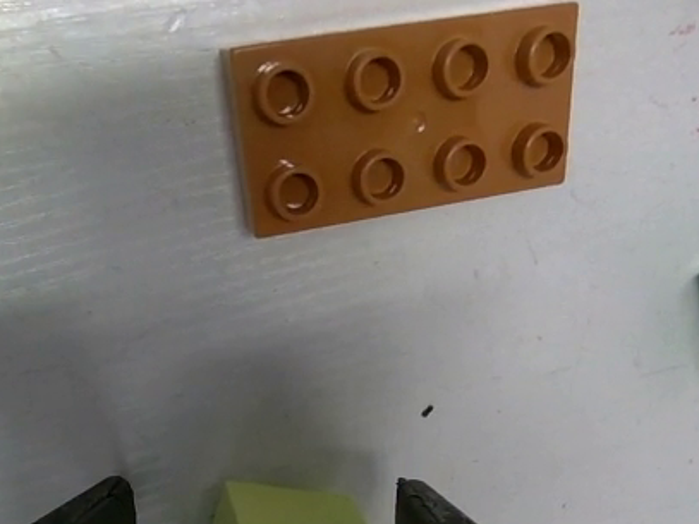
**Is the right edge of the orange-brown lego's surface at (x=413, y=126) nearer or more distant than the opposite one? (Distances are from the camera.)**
more distant

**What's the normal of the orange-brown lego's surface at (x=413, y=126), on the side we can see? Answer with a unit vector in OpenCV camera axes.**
(0.34, 0.28, -0.90)

